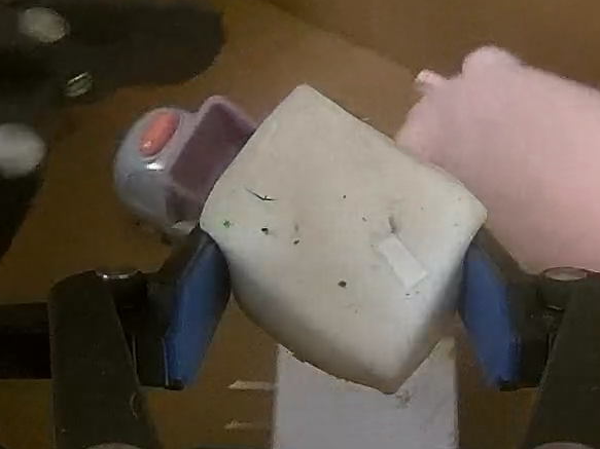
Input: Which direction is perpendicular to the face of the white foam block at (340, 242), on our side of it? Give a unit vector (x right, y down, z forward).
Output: (-0.07, -0.34, -0.94)
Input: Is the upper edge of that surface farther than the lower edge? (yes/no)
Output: Yes
